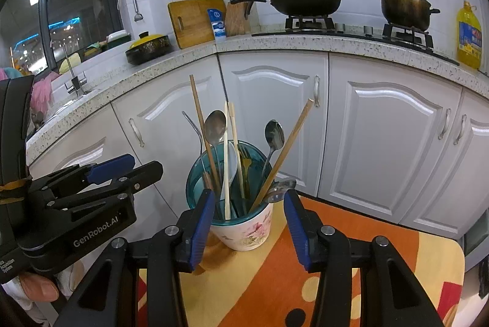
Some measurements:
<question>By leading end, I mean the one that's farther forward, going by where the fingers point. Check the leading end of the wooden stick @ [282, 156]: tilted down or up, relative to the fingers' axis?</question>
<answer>Down.</answer>
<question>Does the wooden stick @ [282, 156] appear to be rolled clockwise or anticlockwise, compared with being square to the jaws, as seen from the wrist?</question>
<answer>Clockwise.</answer>
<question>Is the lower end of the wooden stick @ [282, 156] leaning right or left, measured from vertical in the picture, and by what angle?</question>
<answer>Left by 28 degrees.</answer>
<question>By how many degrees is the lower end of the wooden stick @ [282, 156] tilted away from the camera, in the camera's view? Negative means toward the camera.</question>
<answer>34</answer>
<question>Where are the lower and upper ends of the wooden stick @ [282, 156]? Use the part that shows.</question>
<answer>[251, 212] and [311, 99]</answer>
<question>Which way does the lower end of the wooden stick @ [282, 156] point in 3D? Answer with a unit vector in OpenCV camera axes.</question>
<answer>[-0.30, 0.74, 0.60]</answer>
